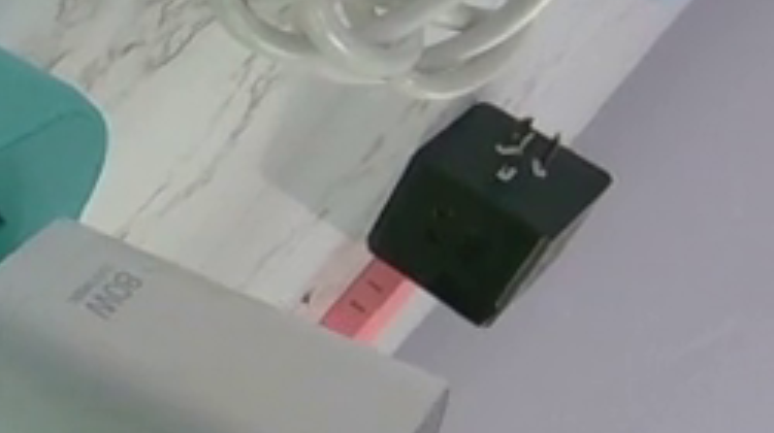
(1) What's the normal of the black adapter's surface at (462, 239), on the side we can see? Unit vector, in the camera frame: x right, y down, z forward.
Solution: [-0.46, 0.41, -0.79]
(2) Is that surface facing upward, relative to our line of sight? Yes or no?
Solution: no
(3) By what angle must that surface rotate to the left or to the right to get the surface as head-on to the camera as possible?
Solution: turn it to the right by 27°
